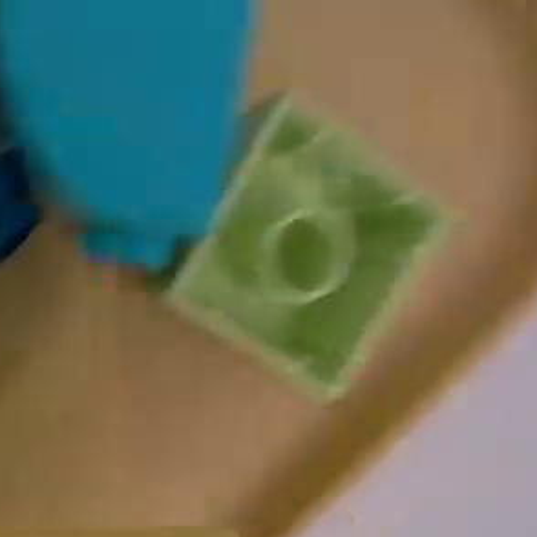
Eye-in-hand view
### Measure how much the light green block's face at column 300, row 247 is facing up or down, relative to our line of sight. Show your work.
Normal (right, down, forward): [0.40, 0.10, -0.91]
Result: 5° down

